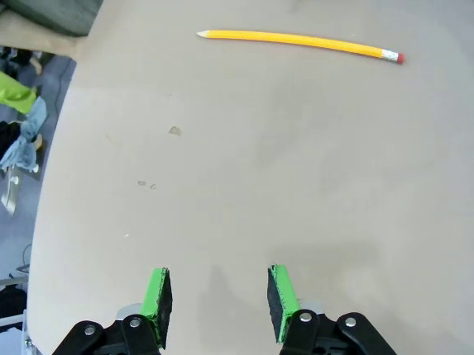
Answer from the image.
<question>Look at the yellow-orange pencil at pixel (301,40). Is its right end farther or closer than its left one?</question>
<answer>closer</answer>
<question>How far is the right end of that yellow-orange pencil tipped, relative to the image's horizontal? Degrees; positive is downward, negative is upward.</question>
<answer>7</answer>
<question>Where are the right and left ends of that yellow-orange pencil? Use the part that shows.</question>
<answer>(404,59) and (197,34)</answer>
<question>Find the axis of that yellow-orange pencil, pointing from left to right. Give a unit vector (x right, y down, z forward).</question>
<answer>[0.89, 0.25, -0.38]</answer>
